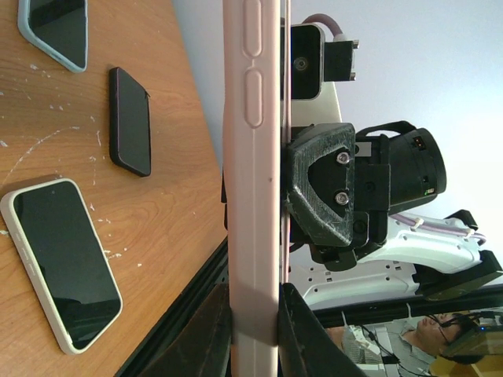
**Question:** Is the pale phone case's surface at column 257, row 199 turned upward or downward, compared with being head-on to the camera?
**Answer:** downward

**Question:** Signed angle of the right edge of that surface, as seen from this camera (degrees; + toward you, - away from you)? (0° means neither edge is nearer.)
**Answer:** -4

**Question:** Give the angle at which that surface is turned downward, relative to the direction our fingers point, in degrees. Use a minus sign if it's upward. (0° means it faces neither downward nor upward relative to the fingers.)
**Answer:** -17

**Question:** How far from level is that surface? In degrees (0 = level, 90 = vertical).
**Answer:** 76 deg

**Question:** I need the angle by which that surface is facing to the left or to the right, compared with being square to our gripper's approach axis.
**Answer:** to the right by 4 deg

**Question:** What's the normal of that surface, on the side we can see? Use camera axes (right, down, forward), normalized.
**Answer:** x=0.06, y=0.14, z=-0.99

